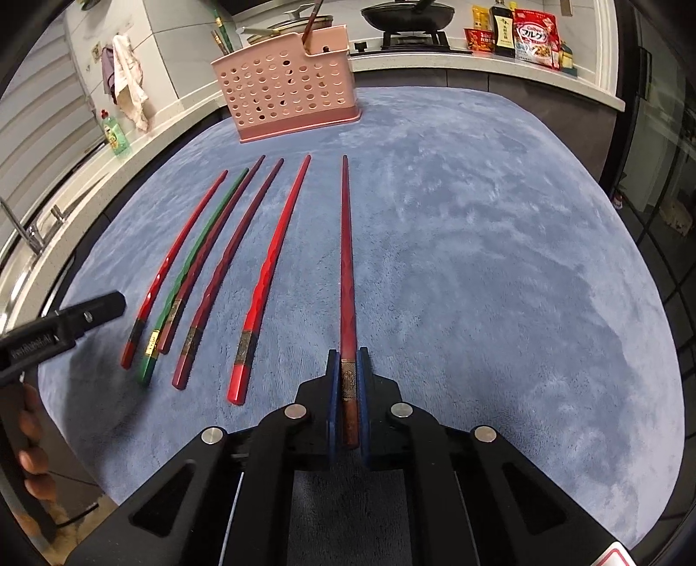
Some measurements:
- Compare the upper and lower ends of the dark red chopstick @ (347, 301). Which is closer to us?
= Lower
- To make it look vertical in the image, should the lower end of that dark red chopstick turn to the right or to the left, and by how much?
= Turn it left by 1°
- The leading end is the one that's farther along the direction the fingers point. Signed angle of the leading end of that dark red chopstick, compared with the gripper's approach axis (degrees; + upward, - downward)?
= 39
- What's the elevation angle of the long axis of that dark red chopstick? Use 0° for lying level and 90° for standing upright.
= 1°
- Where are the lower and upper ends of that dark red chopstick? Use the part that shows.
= (350, 448) and (344, 155)
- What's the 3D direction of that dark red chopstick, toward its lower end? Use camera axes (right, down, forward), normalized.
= x=0.02, y=0.78, z=-0.62
